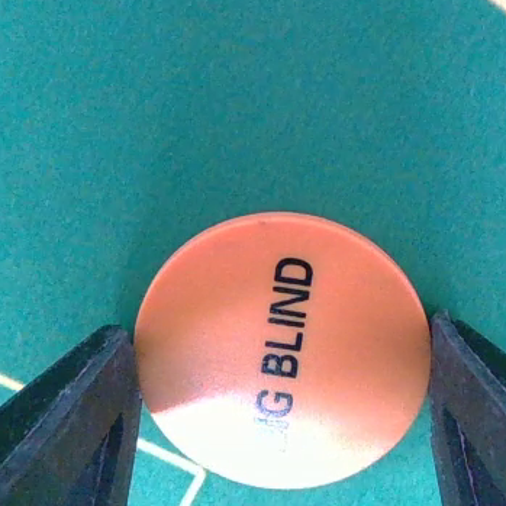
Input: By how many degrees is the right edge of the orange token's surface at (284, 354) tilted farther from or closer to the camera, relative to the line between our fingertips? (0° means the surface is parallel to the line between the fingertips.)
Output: Closer by 1°.
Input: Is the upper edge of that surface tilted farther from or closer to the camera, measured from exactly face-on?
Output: Closer.
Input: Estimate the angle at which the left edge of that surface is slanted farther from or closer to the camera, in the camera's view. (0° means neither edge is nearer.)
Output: 0°.
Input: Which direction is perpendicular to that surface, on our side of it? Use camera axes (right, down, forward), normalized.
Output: (-0.06, 0.31, -0.95)
